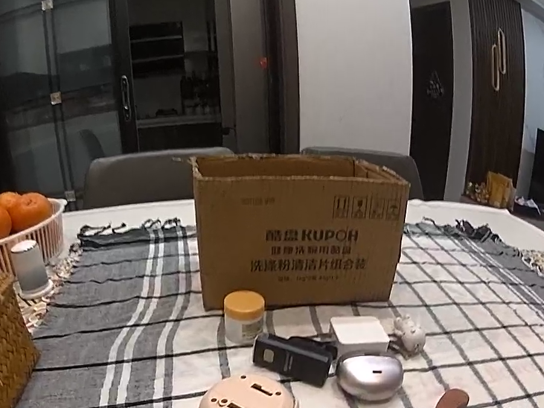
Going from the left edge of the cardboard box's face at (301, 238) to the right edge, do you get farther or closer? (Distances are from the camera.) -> farther
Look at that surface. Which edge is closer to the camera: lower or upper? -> upper
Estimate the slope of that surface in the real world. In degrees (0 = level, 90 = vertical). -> 89°
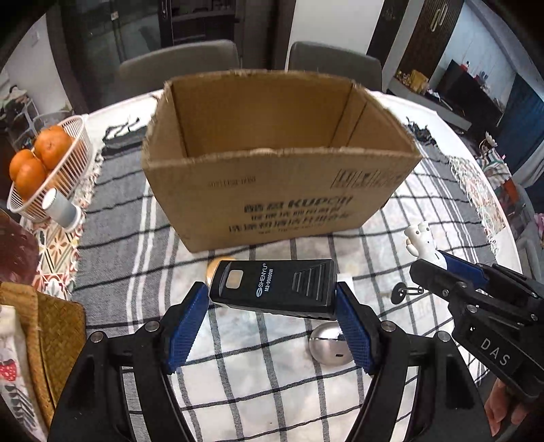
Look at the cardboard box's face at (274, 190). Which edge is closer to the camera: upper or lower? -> upper
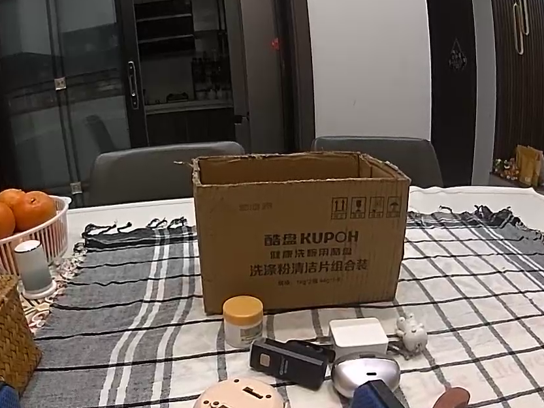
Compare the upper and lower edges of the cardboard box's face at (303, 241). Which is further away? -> lower
